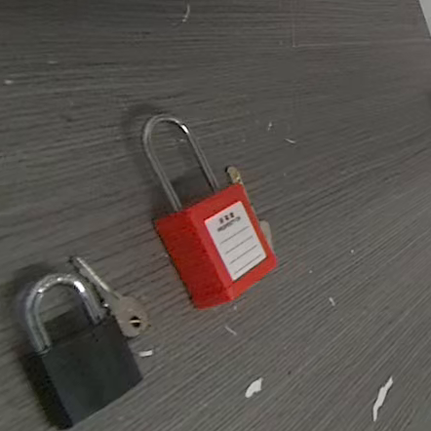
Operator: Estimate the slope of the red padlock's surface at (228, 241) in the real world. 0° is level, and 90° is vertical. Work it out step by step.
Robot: Normal (right, down, forward): (0.71, -0.24, -0.66)
Up: (0.73, -0.25, -0.64)
Result: 2°
